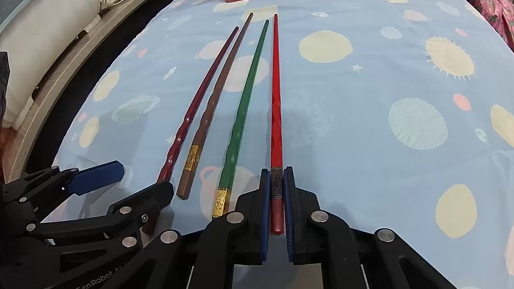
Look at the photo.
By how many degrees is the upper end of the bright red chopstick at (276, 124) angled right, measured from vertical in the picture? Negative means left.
0
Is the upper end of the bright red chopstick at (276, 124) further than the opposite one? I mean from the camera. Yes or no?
Yes.
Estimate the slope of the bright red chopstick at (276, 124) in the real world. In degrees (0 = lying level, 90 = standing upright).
2°.
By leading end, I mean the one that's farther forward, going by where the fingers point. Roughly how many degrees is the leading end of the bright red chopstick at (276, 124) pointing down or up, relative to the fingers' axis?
Up by 38°.
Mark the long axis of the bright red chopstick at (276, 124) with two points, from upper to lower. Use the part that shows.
(275, 14) and (277, 234)
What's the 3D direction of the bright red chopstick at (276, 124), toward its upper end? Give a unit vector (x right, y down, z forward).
[0.05, -0.85, 0.52]
